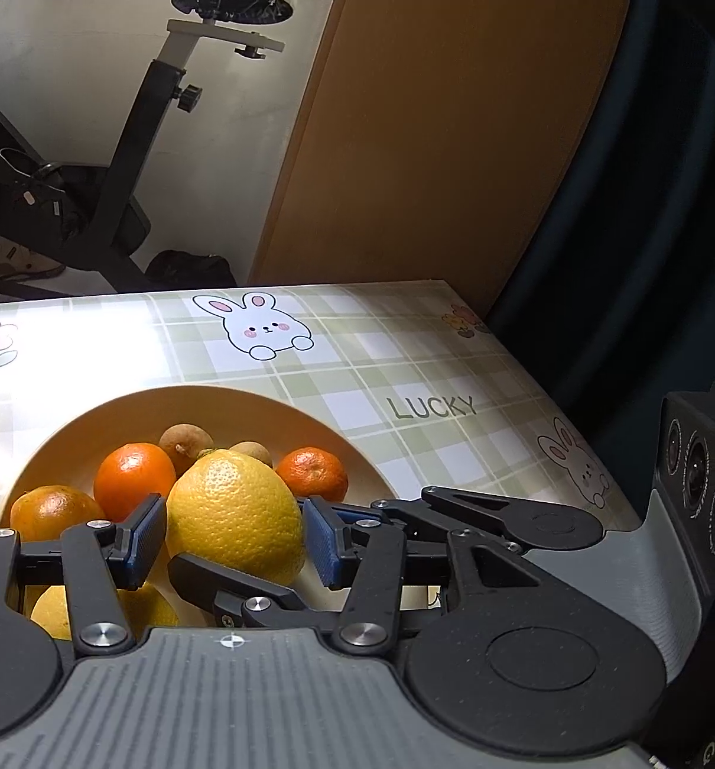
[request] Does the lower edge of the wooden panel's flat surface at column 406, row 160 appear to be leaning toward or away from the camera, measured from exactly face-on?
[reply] away
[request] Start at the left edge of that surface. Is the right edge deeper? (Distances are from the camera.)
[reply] yep
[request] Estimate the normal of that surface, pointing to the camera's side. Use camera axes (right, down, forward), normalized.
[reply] x=0.07, y=0.68, z=-0.73
